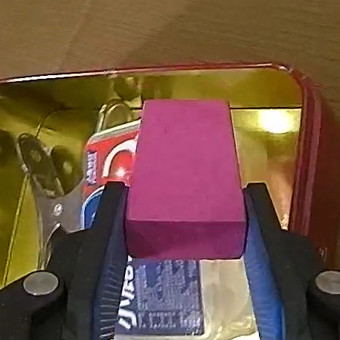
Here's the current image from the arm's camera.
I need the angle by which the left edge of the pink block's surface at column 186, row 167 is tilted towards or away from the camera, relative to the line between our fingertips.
1 degree away

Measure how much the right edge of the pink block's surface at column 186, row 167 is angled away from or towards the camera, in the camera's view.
1 degree towards

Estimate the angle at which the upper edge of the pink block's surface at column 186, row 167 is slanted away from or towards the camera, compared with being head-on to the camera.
41 degrees away

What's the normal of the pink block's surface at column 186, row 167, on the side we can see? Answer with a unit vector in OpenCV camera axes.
[-0.04, -0.65, -0.76]

